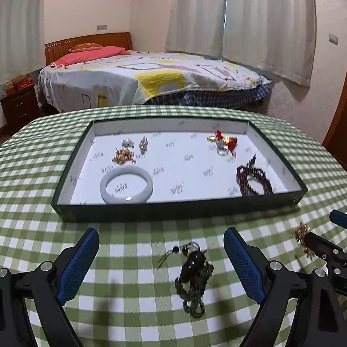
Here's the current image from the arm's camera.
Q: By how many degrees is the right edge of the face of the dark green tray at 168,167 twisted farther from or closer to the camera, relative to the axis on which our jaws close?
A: Farther by 1 deg.
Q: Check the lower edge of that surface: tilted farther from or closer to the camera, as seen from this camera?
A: Closer.
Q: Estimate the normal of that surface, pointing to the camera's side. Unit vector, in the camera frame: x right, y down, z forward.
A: (0.07, -0.74, -0.67)
